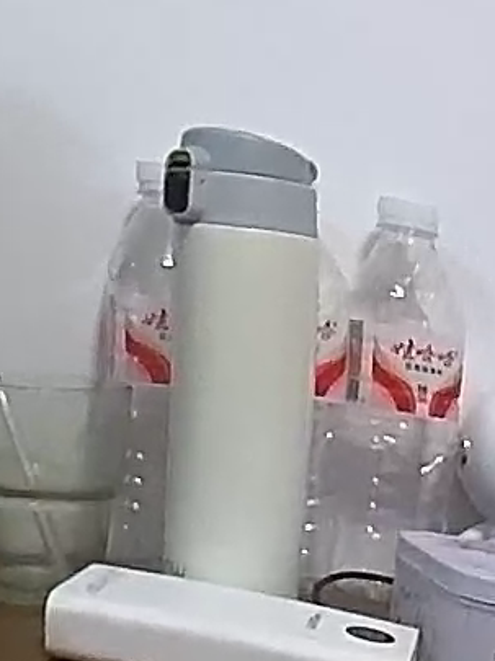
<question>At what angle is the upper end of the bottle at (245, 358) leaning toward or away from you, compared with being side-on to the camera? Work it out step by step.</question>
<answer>Ends: upper (243, 130); lower (234, 588)
Axis, lower to upper (right, down, forward): x=0.07, y=-1.00, z=-0.04
Result: Toward me by 4°.</answer>
